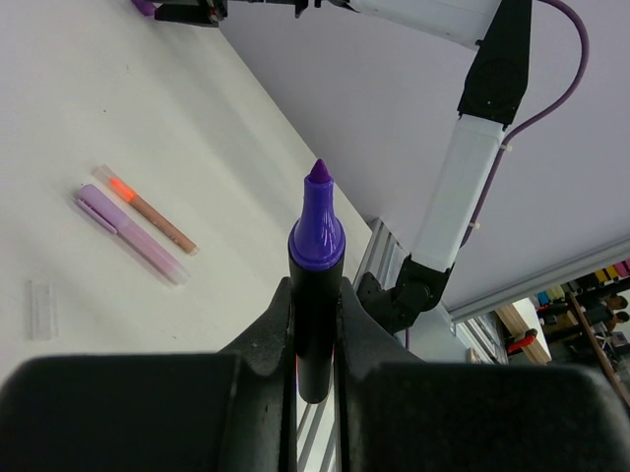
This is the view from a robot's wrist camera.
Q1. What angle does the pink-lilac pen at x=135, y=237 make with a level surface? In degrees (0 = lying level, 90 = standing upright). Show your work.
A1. Ends: right x=186, y=280; left x=79, y=189
Axis, left to right (right, down, forward): (0.63, 0.68, 0.36)
Up: (0.74, -0.46, -0.50)
Result: 2 deg

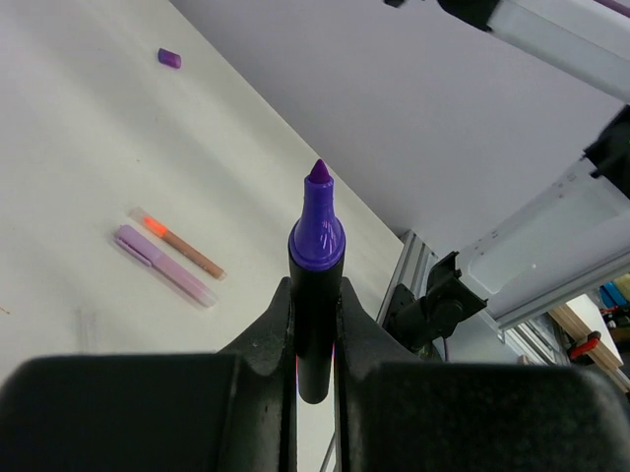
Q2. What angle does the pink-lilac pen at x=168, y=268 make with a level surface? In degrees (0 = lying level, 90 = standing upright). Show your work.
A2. Ends: left x=118, y=230; right x=215, y=302
Axis, right to left (right, down, forward): (-0.73, -0.63, -0.26)
Up: (0.62, -0.55, -0.56)
Result: 3 deg

